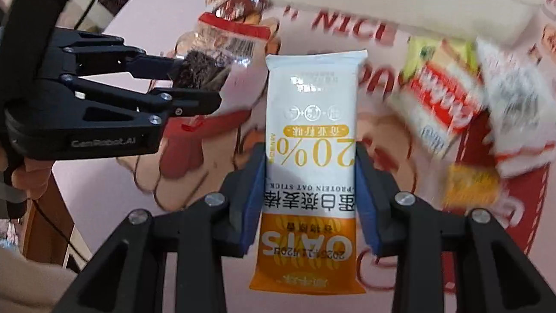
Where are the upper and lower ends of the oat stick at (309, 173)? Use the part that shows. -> (313, 48) and (303, 295)
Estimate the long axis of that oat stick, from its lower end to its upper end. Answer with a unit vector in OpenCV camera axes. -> (0.06, -1.00, 0.08)
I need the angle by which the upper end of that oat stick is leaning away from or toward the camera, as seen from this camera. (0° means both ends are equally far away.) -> Away by 1 degree.
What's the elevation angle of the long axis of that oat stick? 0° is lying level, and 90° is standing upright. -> 10 degrees.
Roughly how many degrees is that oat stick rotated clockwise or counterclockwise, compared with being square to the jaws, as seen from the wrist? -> Clockwise by 3 degrees.
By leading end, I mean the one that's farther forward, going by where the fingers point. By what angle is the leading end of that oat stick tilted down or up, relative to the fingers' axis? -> Up by 54 degrees.
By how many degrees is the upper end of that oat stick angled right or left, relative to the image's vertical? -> Right by 2 degrees.
